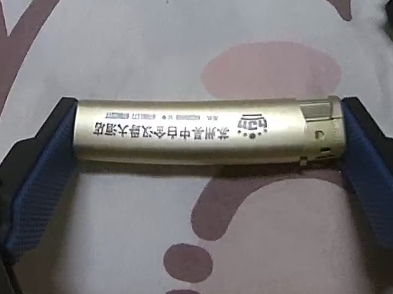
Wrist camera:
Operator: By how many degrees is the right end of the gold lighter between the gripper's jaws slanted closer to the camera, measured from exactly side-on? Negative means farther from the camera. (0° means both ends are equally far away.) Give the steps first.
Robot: Ends: right [344, 127]; left [73, 130]
Axis, left to right (right, down, forward): (1.00, 0.00, -0.06)
Result: 1
